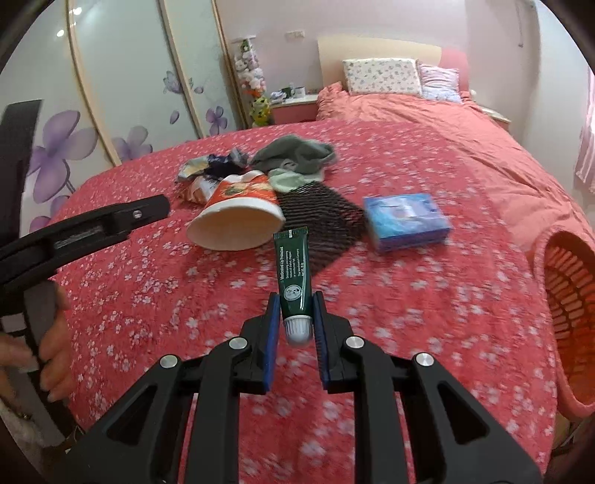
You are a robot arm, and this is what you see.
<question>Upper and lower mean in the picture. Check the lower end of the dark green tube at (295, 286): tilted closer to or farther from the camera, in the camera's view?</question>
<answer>Closer.</answer>
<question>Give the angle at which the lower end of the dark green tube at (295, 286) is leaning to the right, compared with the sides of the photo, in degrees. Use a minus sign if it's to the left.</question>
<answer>5</answer>
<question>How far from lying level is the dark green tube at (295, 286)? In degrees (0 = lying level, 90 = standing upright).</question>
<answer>10°.</answer>
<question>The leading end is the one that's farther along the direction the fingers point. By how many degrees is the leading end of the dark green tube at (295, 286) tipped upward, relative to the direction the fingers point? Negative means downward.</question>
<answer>42</answer>
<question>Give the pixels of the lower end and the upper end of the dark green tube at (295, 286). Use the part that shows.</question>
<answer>(301, 344) and (290, 227)</answer>
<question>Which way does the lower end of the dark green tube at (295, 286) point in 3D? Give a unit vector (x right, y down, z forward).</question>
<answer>x=0.08, y=0.83, z=-0.55</answer>
